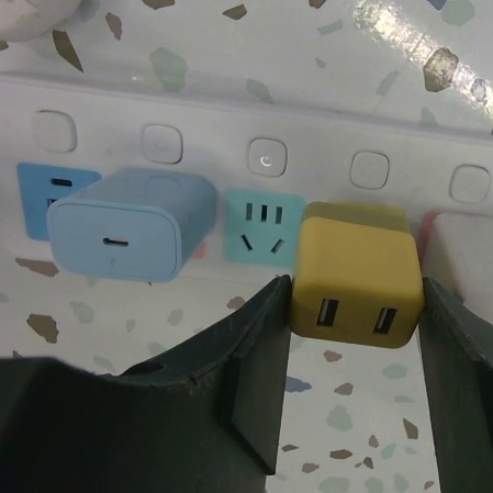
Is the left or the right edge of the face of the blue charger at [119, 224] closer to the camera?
Right.

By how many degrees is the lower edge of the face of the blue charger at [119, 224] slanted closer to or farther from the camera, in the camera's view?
Farther by 22°.

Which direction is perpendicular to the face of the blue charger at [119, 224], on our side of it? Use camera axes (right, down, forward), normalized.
[-0.21, 0.38, -0.90]

